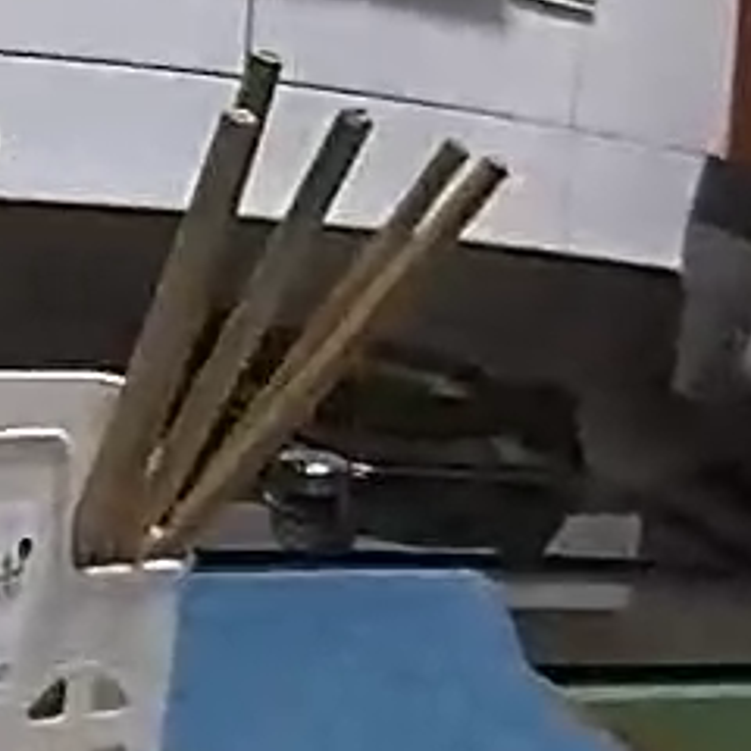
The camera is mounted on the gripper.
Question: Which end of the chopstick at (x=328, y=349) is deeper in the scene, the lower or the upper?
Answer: the lower end

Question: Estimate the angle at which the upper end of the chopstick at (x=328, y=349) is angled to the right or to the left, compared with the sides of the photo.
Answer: 38° to the right

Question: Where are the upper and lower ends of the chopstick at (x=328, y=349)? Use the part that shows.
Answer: (x=483, y=148) and (x=167, y=548)

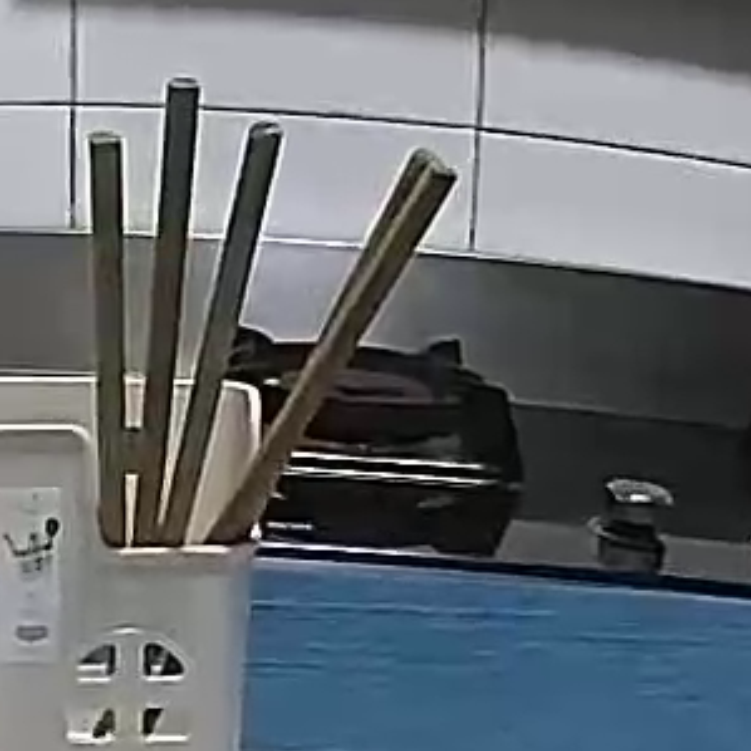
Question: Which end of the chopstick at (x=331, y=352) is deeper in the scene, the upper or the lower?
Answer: the lower end

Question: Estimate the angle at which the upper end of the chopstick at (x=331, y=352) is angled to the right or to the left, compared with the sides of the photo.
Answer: 29° to the right

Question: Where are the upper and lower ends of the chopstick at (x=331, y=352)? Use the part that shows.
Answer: (x=438, y=157) and (x=222, y=548)

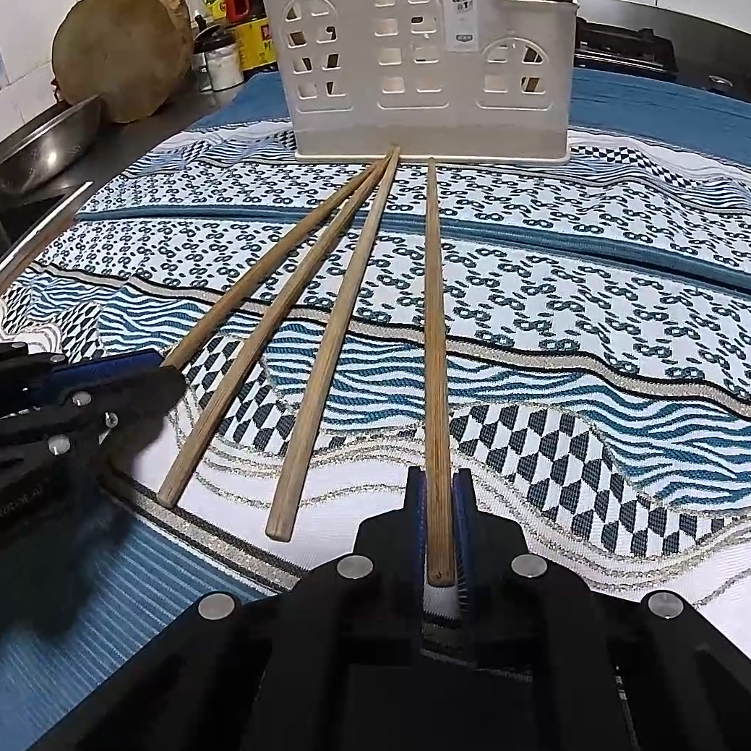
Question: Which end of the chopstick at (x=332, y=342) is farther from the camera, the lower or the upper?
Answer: the upper end

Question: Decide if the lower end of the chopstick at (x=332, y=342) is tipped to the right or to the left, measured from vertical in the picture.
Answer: to the left

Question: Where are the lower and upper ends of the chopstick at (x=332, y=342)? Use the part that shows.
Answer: (x=277, y=540) and (x=401, y=148)

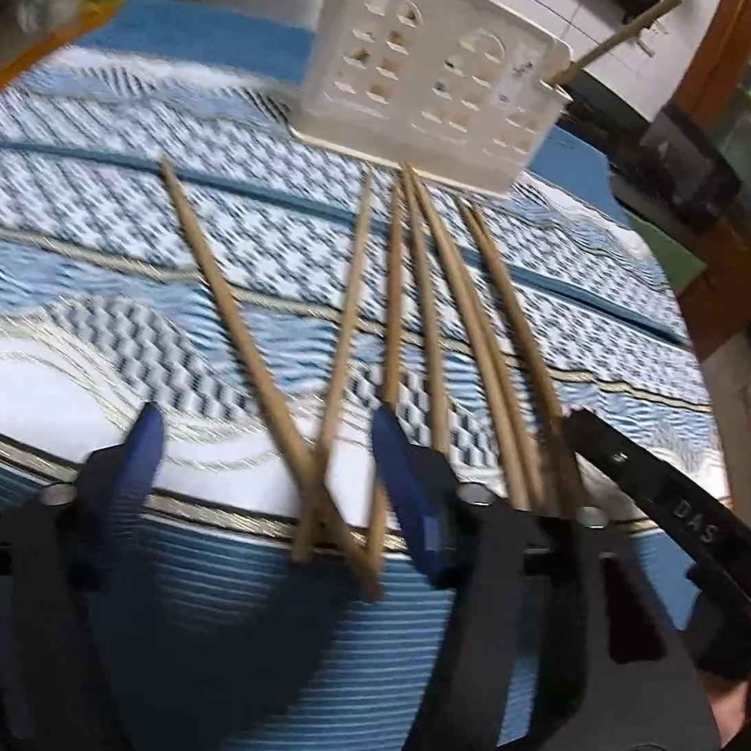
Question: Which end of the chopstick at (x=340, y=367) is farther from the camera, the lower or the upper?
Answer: the upper end

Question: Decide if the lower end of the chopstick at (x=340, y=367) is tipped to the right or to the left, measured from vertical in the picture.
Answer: to the left

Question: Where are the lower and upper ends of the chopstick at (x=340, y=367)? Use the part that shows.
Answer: (x=297, y=562) and (x=369, y=168)

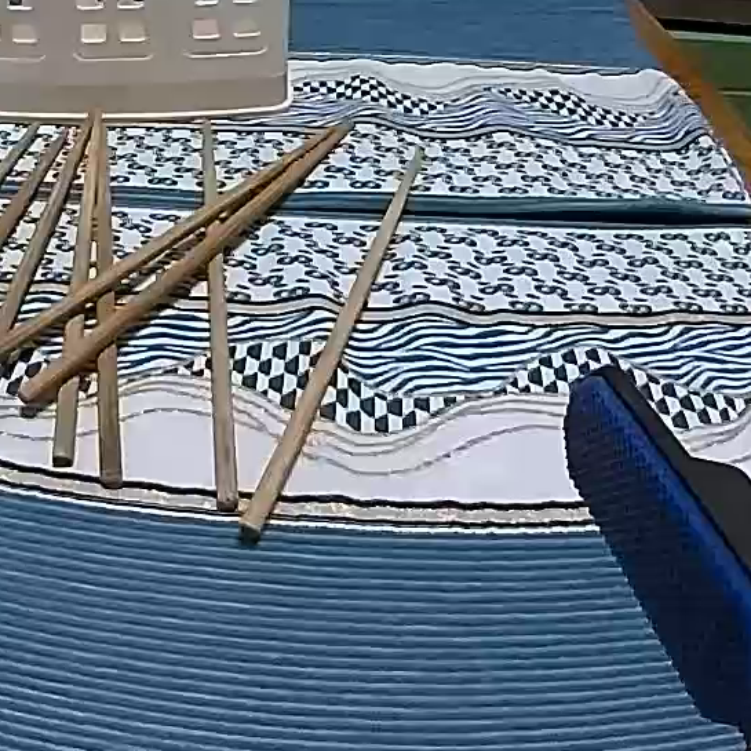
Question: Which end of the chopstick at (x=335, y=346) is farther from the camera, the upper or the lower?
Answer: the upper end

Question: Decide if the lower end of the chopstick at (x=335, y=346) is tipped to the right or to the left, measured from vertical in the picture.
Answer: to the left

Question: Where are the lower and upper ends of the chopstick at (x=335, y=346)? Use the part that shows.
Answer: (x=243, y=539) and (x=419, y=148)

